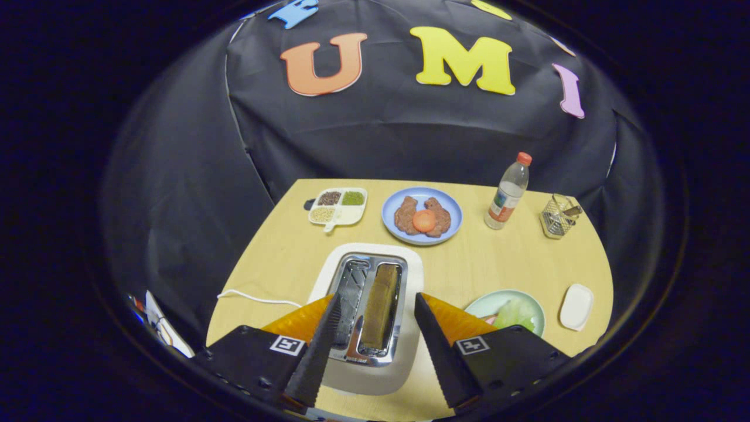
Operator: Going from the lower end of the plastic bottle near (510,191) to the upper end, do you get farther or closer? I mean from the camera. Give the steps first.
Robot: Ends: upper (525,153); lower (490,227)
Axis, lower to upper (right, down, forward): x=-0.01, y=-0.76, z=-0.65
Result: closer
